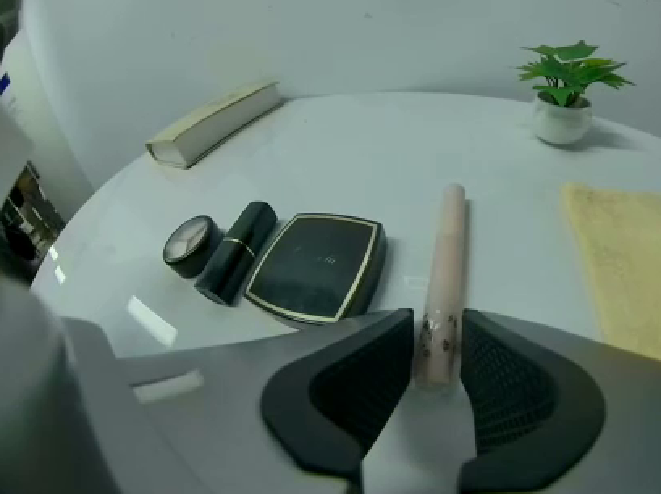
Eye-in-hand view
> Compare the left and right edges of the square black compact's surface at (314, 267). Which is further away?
the left edge
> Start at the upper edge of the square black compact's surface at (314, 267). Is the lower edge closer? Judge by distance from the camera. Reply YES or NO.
YES
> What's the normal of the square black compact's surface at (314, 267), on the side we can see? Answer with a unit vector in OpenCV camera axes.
[-0.36, -0.61, -0.71]
